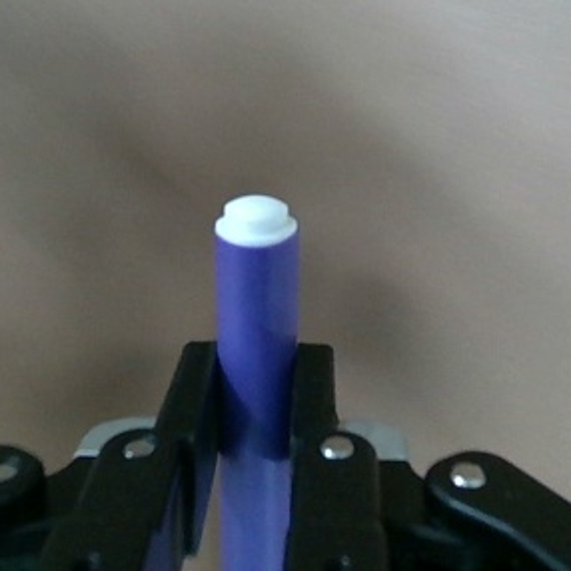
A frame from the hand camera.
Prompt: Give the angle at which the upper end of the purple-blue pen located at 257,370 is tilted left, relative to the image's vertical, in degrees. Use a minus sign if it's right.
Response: 0

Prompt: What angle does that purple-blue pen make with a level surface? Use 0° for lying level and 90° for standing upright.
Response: 3 degrees.

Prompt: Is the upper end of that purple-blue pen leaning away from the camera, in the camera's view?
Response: No.

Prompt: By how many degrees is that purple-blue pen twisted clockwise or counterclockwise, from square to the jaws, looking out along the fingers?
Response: Clockwise by 2 degrees.

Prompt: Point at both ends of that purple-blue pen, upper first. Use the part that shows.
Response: 257,196 and 258,570

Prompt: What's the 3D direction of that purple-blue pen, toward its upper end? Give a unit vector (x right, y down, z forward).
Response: [0.00, -0.90, -0.43]

